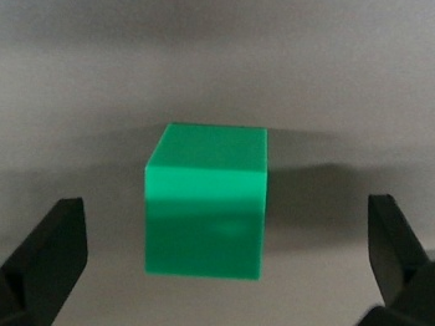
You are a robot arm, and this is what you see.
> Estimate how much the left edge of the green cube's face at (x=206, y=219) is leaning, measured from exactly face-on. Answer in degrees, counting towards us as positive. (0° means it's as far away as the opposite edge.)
-9
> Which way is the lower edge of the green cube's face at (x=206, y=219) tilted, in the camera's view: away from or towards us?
Away.
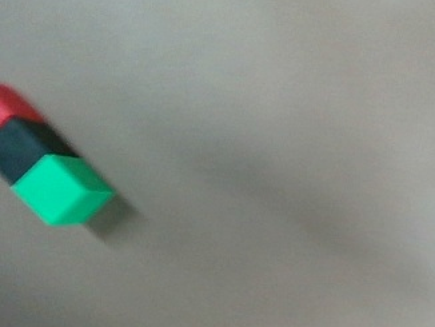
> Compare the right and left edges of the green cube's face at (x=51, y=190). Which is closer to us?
Right.
